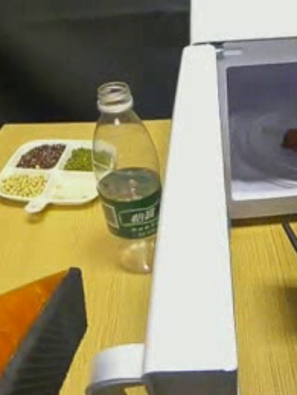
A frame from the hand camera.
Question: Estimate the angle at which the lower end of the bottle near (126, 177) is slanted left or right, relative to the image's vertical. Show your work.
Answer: Ends: lower (142, 273); upper (113, 82)
Result: 9° right

